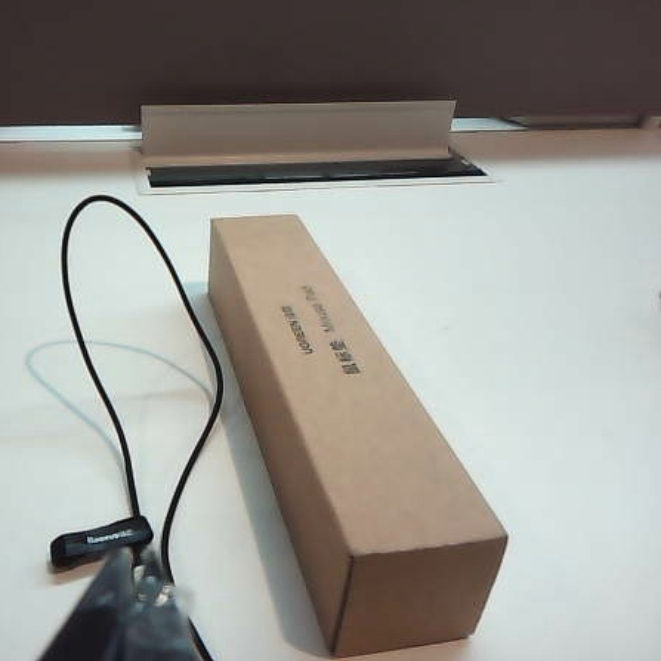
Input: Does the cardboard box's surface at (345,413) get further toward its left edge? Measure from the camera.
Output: nope
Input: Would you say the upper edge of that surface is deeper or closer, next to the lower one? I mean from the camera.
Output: deeper
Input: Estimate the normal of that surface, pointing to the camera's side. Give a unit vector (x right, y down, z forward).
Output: (0.12, -0.81, -0.57)
